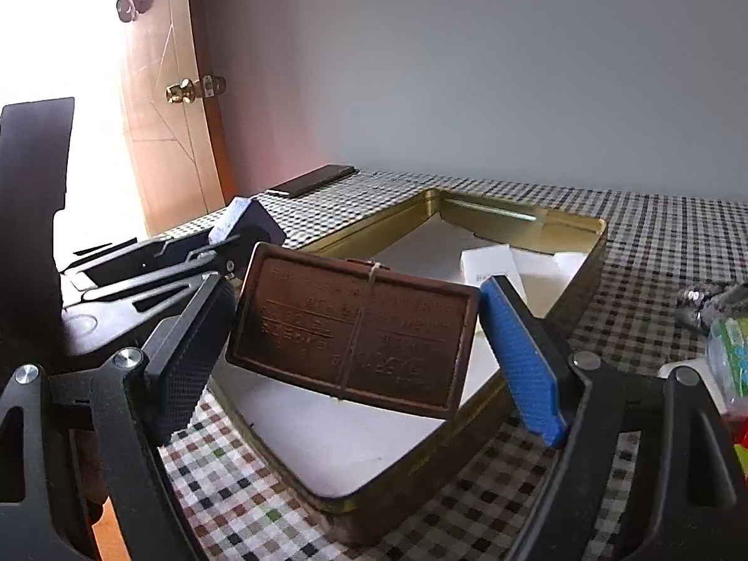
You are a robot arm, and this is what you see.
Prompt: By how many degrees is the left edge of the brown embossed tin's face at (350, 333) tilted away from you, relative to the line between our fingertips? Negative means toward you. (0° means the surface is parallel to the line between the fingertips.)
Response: 4

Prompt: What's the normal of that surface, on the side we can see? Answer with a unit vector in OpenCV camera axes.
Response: x=-0.01, y=-0.24, z=-0.97

